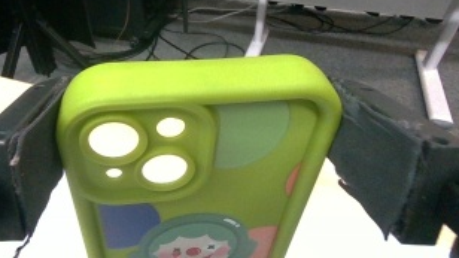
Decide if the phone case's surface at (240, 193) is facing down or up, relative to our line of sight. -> down
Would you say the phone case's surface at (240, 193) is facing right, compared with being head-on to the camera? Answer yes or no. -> yes
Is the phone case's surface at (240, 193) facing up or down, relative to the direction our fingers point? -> down
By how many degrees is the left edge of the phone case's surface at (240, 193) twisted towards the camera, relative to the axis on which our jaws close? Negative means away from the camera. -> 5
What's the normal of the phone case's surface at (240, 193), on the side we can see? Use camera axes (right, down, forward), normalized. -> (0.26, 0.62, -0.74)
